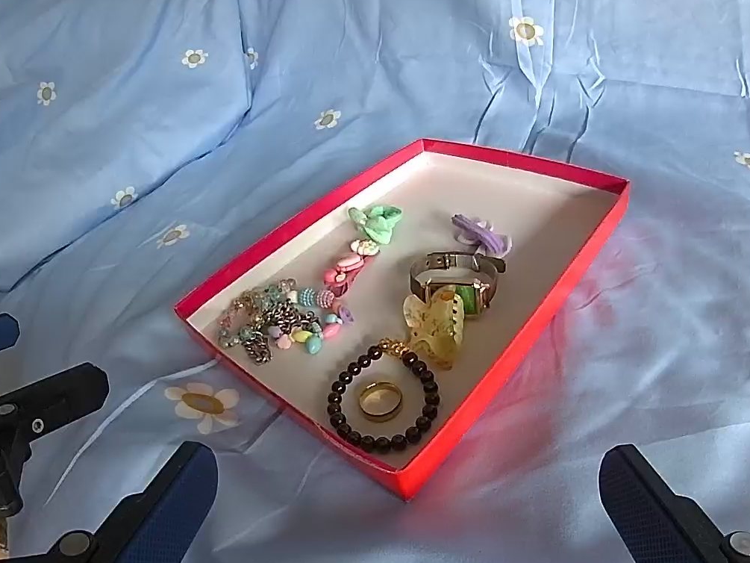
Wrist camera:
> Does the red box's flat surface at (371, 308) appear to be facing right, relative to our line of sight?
no
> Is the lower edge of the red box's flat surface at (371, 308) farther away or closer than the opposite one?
closer
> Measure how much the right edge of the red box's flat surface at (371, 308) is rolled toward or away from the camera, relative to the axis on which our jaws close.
toward by 9 degrees
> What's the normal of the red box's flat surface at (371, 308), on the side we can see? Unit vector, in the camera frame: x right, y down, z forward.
(-0.20, -0.78, -0.59)
